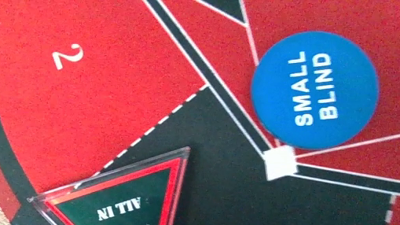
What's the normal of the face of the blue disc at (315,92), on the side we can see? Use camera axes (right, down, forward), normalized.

x=0.03, y=-0.31, z=-0.95

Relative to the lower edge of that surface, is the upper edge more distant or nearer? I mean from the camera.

More distant

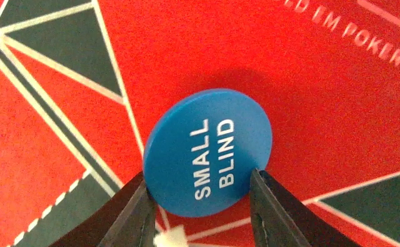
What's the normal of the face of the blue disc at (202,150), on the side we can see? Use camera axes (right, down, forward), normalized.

x=0.34, y=0.40, z=-0.85

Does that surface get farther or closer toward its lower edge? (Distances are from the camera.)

Farther

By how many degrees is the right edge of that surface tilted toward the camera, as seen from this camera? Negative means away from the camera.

-23

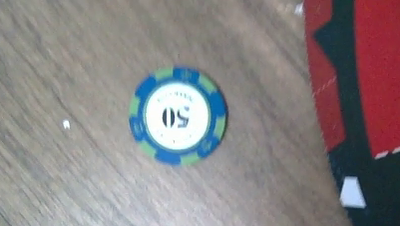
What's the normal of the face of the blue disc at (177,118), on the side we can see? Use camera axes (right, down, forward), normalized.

x=-0.18, y=-0.12, z=-0.98

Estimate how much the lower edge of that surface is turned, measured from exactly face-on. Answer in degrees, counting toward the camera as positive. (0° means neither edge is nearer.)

6

